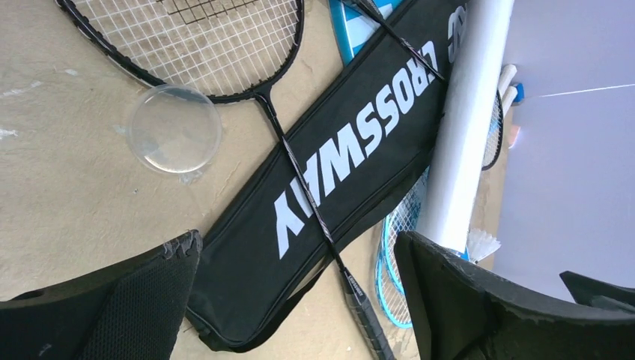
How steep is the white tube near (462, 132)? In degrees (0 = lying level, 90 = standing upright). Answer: 3°
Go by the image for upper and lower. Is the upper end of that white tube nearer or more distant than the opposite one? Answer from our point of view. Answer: more distant
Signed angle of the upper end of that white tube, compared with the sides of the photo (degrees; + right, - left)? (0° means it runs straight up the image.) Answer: 12
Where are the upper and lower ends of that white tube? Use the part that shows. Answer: (491, 0) and (437, 245)
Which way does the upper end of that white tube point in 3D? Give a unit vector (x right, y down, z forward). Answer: x=0.25, y=-0.97, z=0.08
